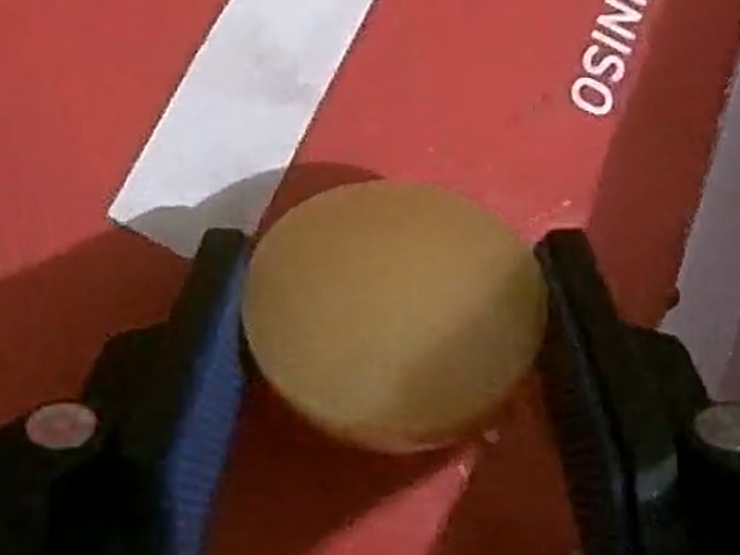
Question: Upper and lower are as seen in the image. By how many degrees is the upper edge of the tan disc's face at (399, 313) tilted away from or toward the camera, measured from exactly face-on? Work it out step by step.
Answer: Normal (right, down, forward): x=0.00, y=-0.40, z=-0.92
Result: away by 21 degrees

